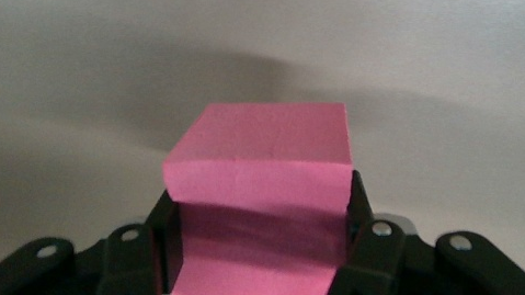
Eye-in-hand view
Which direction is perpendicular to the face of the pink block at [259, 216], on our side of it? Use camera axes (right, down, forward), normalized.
(-0.17, 0.45, -0.88)
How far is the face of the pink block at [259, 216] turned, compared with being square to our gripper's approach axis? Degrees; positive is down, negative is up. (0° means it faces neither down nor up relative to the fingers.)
5
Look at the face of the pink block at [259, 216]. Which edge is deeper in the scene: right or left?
the left edge
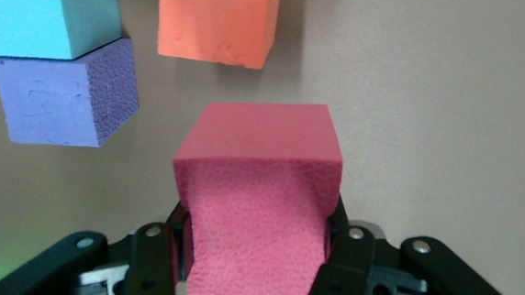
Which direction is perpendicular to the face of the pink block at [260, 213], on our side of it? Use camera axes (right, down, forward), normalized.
(-0.06, 0.46, -0.88)
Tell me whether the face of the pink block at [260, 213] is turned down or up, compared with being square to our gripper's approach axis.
down
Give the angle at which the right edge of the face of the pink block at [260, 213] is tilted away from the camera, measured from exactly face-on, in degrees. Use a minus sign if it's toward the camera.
-5
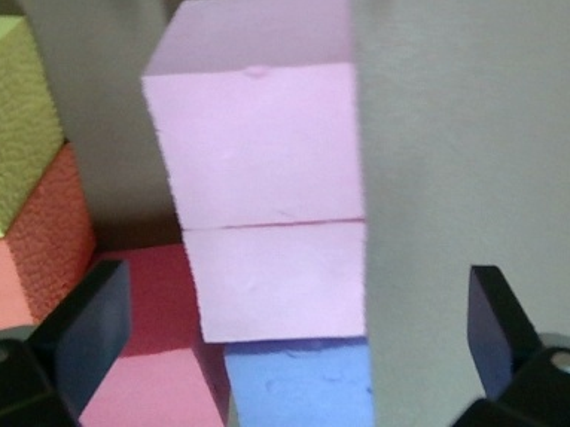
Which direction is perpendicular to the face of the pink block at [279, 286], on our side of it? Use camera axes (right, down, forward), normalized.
(-0.04, 0.67, -0.74)
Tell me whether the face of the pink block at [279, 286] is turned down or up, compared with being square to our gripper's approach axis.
down
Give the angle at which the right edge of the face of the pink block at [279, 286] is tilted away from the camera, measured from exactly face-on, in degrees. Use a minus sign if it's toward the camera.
-4
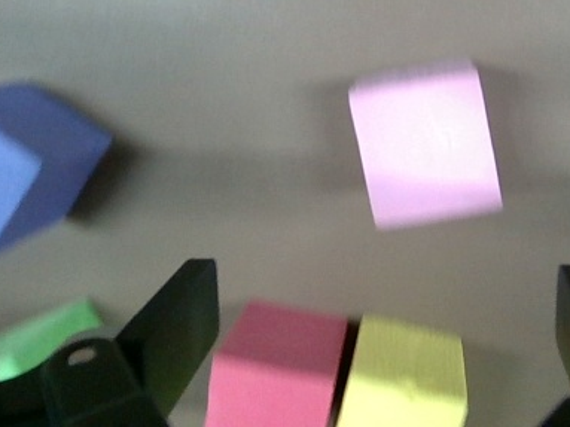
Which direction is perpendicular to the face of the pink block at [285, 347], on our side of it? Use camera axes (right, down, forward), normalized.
(0.14, -0.92, -0.38)
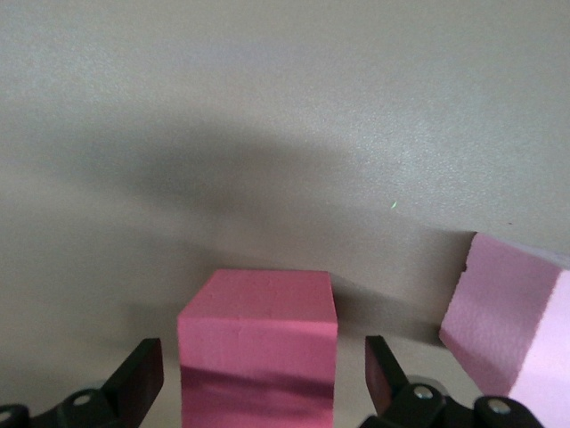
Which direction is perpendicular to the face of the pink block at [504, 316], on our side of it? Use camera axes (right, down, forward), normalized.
(-0.96, -0.27, 0.00)
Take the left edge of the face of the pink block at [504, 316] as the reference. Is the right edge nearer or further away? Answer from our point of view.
nearer
